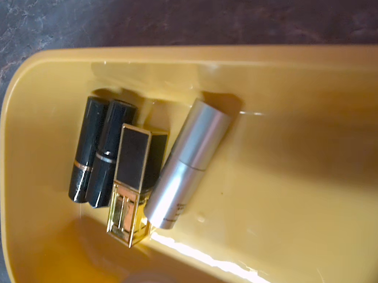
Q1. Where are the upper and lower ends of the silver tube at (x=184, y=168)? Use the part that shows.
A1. (x=214, y=107) and (x=155, y=227)

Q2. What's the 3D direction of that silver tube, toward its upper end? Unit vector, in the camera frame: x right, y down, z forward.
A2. (0.44, -0.88, -0.19)

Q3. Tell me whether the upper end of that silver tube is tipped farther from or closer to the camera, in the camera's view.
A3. closer

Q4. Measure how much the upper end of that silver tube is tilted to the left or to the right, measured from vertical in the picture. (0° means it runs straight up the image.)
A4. right by 26°

